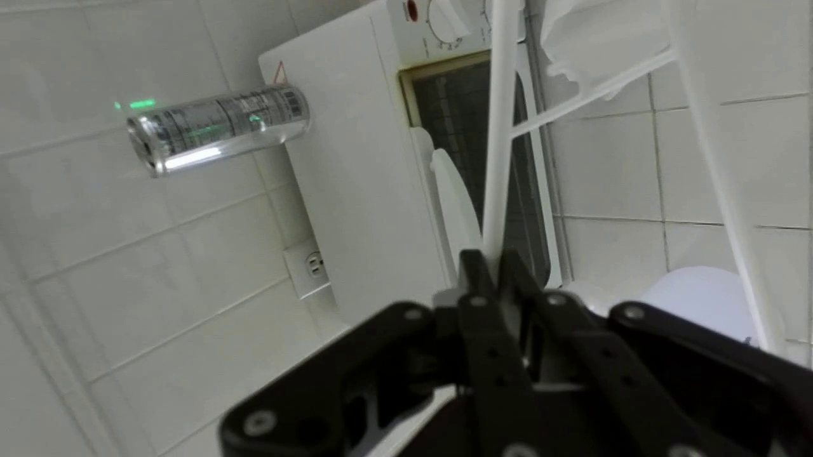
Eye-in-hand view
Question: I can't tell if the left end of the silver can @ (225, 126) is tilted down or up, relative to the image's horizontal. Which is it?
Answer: down

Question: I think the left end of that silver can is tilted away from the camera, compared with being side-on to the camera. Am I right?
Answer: nope

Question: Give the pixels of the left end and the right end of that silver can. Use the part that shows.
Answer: (134, 150) and (307, 105)

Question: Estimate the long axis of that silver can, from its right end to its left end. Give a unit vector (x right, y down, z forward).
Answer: (-0.72, 0.37, -0.58)

